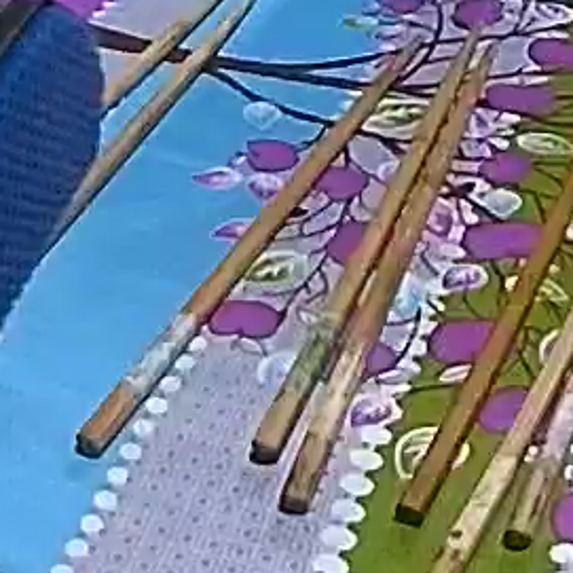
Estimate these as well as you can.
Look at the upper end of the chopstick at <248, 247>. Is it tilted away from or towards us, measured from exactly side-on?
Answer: away
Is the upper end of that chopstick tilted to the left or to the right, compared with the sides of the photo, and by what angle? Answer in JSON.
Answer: {"direction": "right", "degrees": 39}
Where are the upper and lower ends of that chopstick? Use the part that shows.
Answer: <417, 36> and <79, 454>
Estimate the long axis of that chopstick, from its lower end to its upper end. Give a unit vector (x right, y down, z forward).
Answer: [0.42, -0.59, 0.69]
